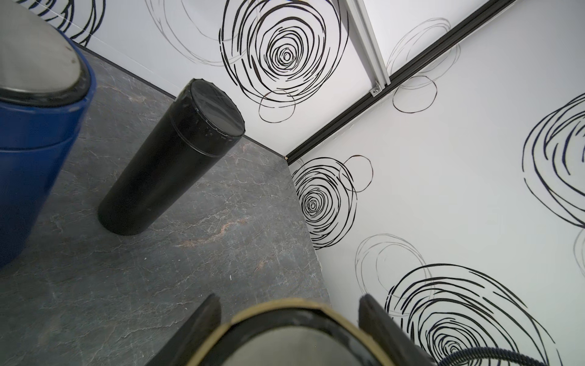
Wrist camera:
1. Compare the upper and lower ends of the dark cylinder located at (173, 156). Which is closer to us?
The upper end
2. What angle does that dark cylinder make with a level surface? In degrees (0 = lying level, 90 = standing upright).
88°
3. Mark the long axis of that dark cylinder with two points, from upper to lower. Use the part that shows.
(226, 95) and (110, 231)
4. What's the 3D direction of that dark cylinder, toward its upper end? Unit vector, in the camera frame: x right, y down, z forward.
(0.76, -0.51, -0.41)
